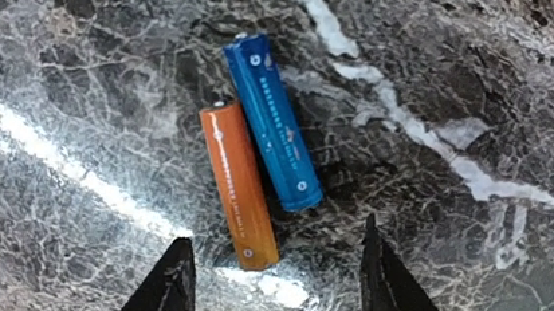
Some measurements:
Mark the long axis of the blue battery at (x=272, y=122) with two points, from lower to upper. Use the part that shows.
(x=305, y=209) and (x=241, y=35)
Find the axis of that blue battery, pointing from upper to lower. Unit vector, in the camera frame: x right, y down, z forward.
x=0.33, y=0.90, z=0.27
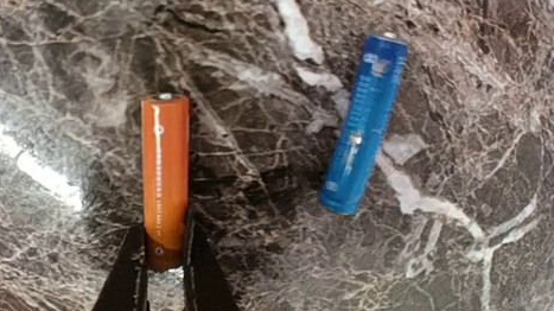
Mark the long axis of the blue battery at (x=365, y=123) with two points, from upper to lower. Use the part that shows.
(x=390, y=34) and (x=334, y=211)
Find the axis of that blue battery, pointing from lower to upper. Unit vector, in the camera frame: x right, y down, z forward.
x=0.29, y=-0.91, z=-0.29
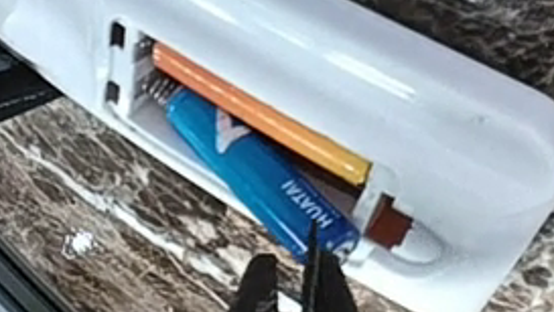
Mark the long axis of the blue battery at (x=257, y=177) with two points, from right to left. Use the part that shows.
(x=344, y=257) and (x=173, y=94)
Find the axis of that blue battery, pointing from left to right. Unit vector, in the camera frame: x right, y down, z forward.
x=0.70, y=0.65, z=-0.29
